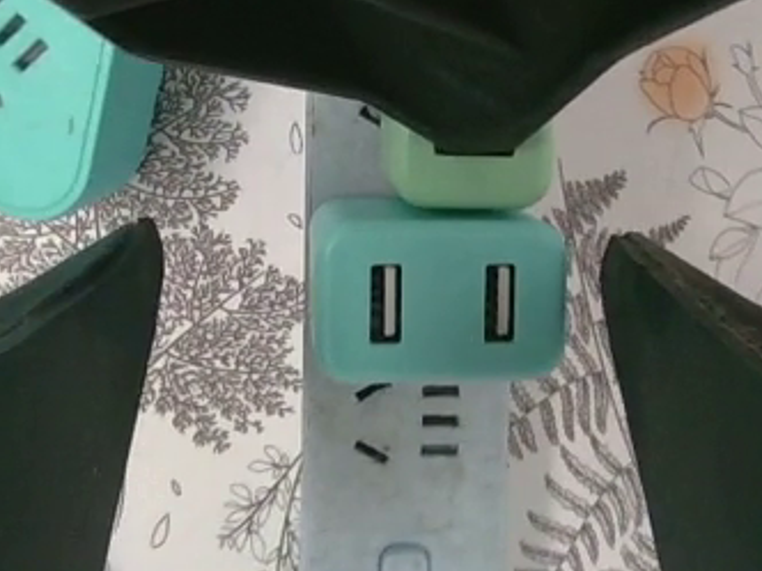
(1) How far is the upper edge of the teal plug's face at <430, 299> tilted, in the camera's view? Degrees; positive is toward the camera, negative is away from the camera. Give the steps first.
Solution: Normal (right, down, forward): (0.04, 0.13, -0.99)
Result: 8
